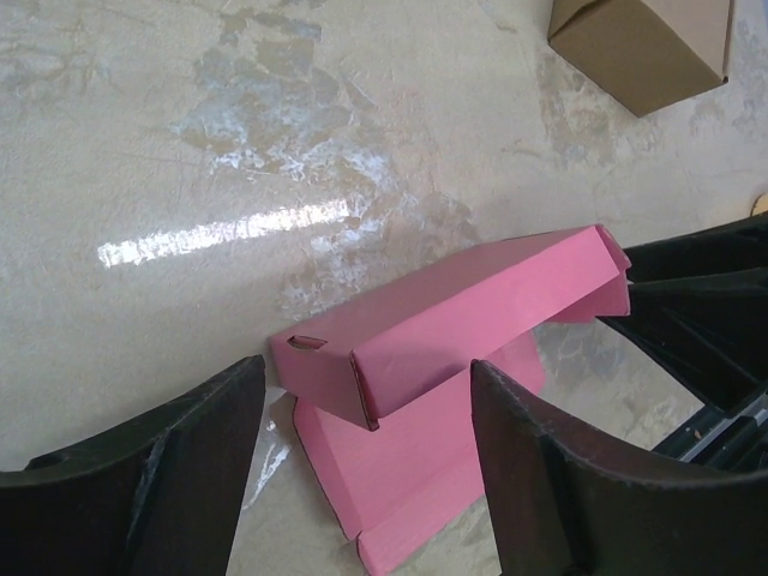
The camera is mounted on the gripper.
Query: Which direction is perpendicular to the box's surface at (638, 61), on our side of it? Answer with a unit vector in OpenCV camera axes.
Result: x=-0.21, y=0.95, z=-0.21
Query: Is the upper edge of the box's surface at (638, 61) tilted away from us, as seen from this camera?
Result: no
